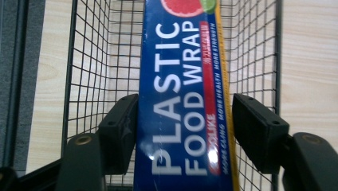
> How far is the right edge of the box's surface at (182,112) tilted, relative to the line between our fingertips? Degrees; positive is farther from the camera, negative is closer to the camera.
-3
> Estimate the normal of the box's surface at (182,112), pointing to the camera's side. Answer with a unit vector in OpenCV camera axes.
x=-0.06, y=-0.22, z=-0.97
